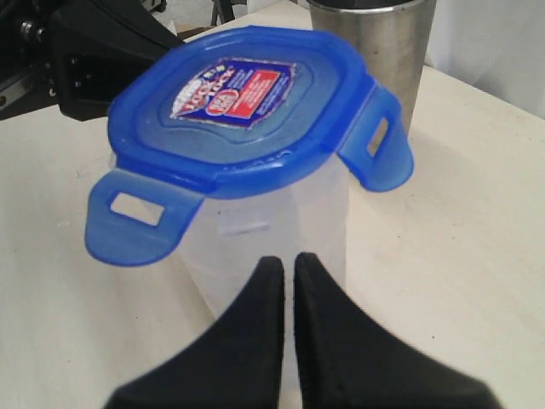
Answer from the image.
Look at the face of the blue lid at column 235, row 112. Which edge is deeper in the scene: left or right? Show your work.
Normal (right, down, forward): [-0.18, -0.62, -0.76]
Result: left

